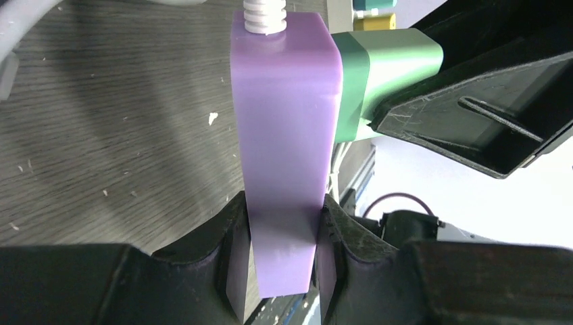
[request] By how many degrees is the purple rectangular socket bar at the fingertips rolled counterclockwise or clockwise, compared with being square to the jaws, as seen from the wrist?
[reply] 1° CW.
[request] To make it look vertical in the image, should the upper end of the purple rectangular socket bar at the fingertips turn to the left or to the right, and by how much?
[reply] 0°.
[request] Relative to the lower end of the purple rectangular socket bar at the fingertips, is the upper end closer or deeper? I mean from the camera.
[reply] Closer.
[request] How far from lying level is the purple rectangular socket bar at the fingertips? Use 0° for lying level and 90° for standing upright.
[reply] 13°.
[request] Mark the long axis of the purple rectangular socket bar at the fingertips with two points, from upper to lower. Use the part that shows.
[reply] (283, 12) and (282, 297)
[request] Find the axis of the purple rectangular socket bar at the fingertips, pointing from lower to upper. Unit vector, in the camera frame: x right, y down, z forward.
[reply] (0.01, -0.76, -0.65)
